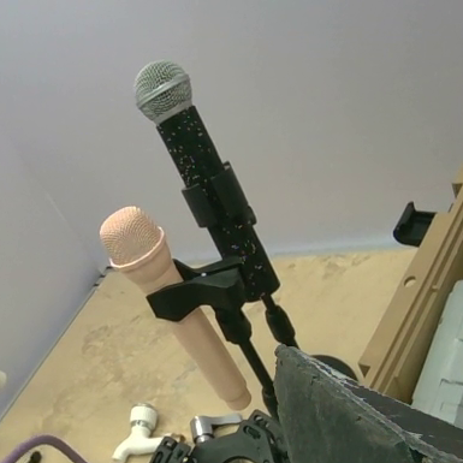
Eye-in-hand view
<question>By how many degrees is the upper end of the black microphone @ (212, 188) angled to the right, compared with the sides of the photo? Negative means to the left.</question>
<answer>-28</answer>
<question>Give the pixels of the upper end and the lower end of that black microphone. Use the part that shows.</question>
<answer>(146, 65) and (274, 306)</answer>
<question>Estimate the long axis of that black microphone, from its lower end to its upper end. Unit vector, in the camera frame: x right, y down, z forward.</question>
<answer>(-0.46, -0.87, -0.17)</answer>
